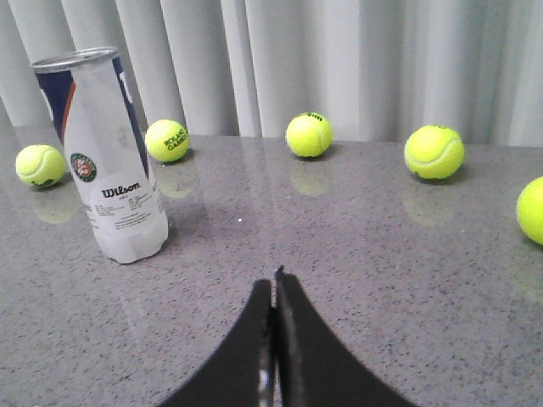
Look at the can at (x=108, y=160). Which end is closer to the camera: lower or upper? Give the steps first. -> Ends: lower (x=140, y=259); upper (x=72, y=51)
Axis, upper to lower (right, down, forward): (0.08, 0.83, 0.55)
Result: upper
